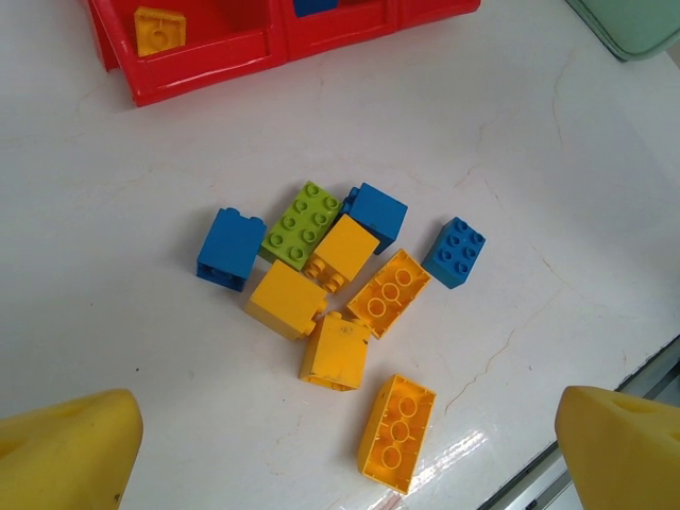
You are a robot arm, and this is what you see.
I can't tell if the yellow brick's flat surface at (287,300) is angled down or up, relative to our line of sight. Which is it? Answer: up
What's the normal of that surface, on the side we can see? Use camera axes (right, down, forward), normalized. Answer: (0.30, -0.33, -0.89)
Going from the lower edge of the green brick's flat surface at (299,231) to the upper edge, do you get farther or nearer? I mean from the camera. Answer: farther
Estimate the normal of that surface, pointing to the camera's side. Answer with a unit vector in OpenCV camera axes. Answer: (0.33, -0.33, -0.88)
